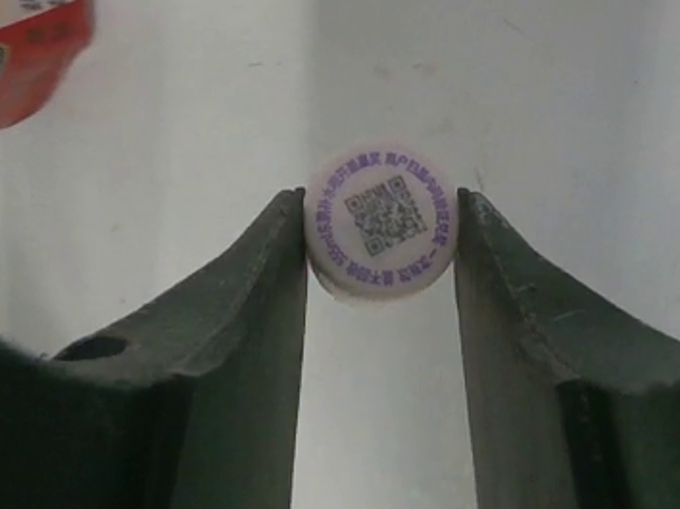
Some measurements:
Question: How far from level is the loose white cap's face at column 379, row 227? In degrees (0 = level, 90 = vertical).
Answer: 41°.

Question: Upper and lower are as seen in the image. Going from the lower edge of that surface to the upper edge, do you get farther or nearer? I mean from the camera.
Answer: Farther.

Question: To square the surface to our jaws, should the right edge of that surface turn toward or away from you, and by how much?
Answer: Turn it toward me by 4°.

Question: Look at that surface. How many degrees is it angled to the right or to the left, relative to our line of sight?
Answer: To the right by 3°.

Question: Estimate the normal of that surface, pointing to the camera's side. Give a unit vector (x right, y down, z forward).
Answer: [0.00, -0.13, -0.99]

